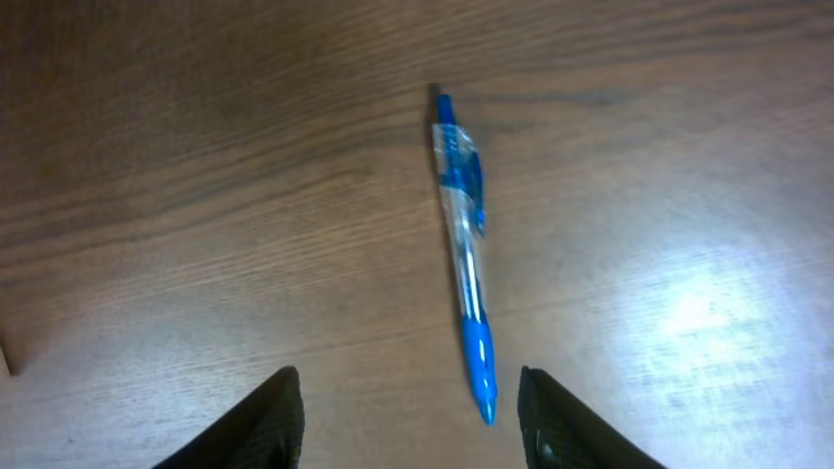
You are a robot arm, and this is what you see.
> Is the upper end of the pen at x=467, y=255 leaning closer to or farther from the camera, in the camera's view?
Closer to the camera.
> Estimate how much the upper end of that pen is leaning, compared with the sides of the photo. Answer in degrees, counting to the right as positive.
-7
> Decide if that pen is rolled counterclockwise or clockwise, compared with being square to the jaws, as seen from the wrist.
Counterclockwise.
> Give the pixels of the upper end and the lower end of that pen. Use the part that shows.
x=447, y=93 and x=487, y=425
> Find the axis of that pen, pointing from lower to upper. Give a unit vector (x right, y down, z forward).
x=-0.14, y=-0.96, z=-0.22
